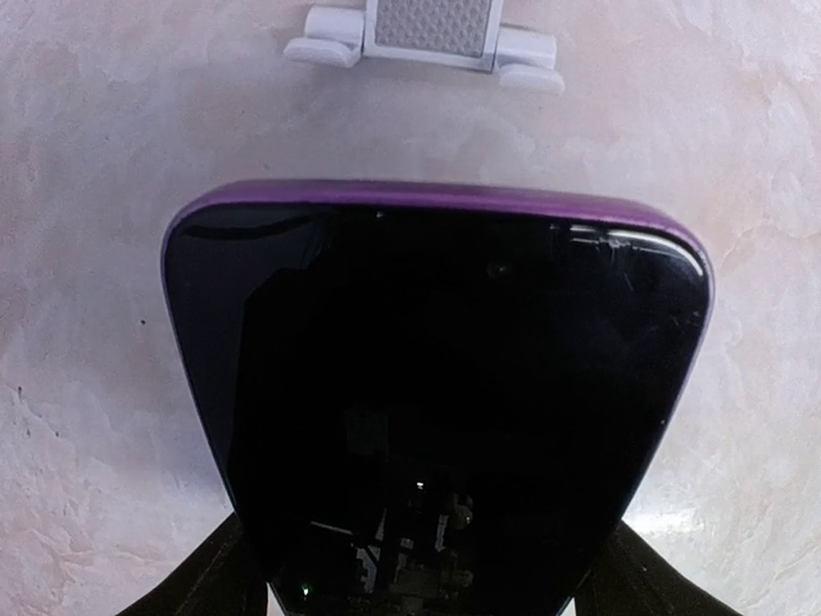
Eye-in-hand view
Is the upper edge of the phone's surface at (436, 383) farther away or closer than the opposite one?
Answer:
Closer
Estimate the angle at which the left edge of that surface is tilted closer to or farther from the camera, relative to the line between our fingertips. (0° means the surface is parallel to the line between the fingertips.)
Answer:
Farther by 6 degrees
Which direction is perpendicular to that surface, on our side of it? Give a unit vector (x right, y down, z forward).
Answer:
(-0.10, 0.41, -0.91)
